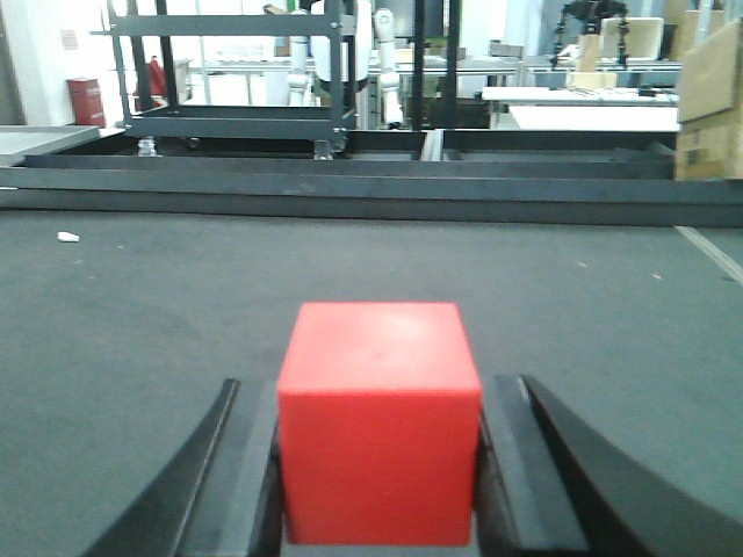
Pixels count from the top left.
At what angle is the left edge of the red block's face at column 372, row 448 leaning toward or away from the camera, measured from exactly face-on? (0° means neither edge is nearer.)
away from the camera by 1 degree
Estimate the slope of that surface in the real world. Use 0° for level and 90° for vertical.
90 degrees
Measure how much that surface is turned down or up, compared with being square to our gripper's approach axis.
down by 3 degrees
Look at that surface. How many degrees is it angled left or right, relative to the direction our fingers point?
left by 1 degree
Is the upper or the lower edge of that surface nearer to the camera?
the upper edge
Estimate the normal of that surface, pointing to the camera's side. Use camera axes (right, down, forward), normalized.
(-0.01, 0.43, -0.90)
